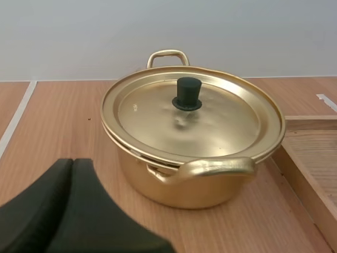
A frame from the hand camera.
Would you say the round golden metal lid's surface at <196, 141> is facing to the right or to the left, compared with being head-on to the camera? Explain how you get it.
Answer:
Normal (right, down, forward): (0.09, -0.80, -0.59)
Result: To the right
